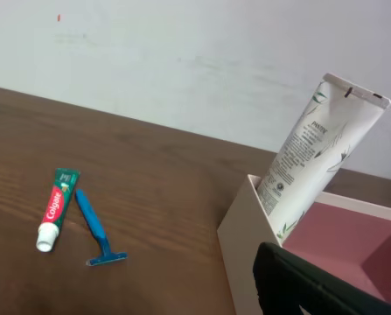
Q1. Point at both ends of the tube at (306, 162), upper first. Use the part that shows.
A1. (358, 81) and (262, 231)

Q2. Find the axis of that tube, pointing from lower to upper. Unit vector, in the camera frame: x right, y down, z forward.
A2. [0.35, -0.86, -0.38]

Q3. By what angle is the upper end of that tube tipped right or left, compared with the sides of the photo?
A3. 33 degrees right

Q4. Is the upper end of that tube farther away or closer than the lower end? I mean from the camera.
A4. Closer

